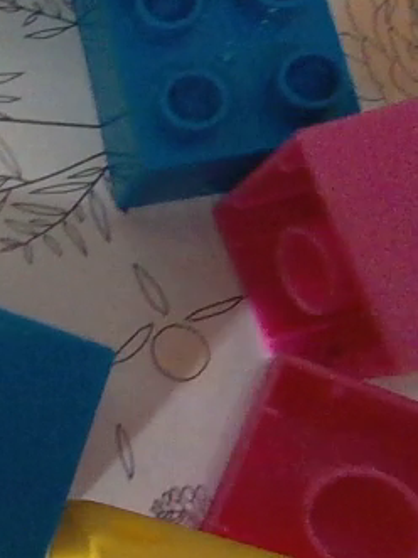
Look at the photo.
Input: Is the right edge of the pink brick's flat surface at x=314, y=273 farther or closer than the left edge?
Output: Closer
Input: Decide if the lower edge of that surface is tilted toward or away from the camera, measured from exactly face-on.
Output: Away from the camera
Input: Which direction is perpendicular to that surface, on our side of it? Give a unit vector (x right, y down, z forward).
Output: x=-0.85, y=0.32, z=-0.41
